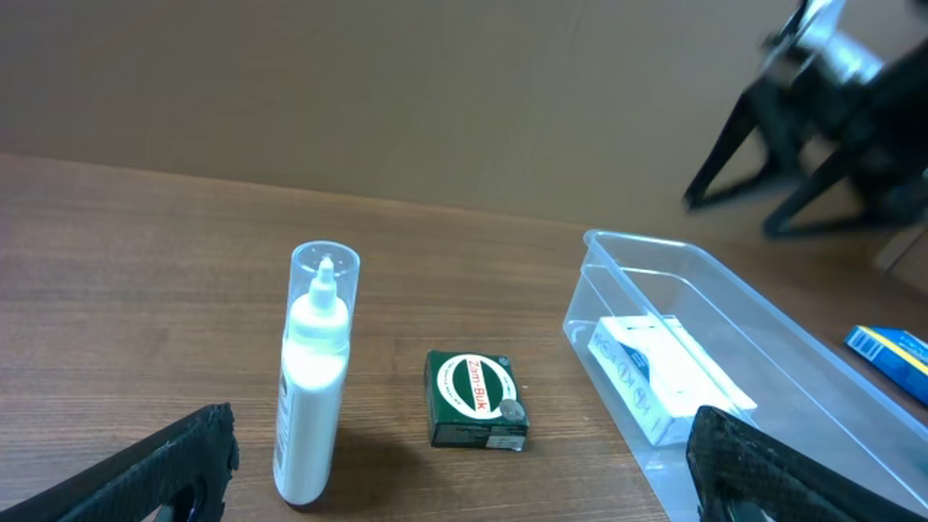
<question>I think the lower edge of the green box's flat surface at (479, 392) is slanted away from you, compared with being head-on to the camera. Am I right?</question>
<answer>No.</answer>
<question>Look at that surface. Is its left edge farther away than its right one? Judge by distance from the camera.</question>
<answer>No.</answer>
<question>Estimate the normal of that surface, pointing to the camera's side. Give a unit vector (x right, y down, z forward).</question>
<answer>x=0.21, y=-0.80, z=-0.57</answer>
